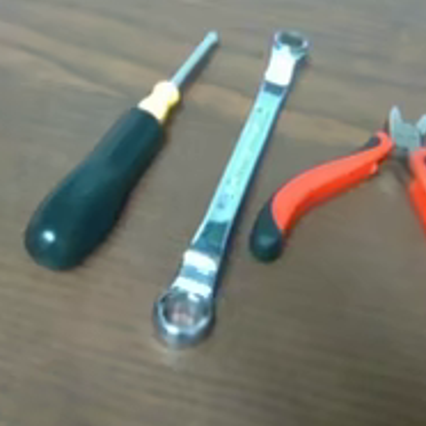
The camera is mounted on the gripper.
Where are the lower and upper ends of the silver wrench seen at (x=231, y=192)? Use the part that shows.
(x=168, y=345) and (x=296, y=32)
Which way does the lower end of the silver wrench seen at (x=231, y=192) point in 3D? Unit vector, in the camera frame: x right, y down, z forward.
[-0.28, 0.67, -0.68]
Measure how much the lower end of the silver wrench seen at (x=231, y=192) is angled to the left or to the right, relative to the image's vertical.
Left by 22 degrees
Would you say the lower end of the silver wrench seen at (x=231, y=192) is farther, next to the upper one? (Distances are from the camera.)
No
